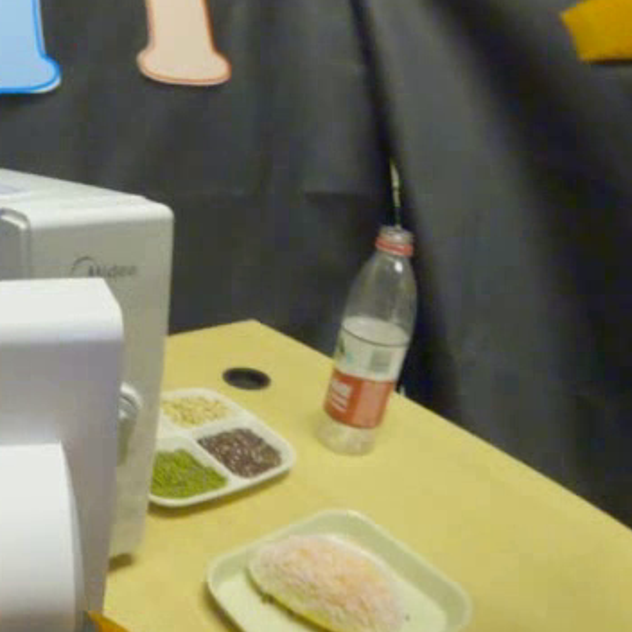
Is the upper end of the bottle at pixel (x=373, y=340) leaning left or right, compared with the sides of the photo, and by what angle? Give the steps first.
Ends: upper (x=395, y=226); lower (x=340, y=452)
Result: 14° right
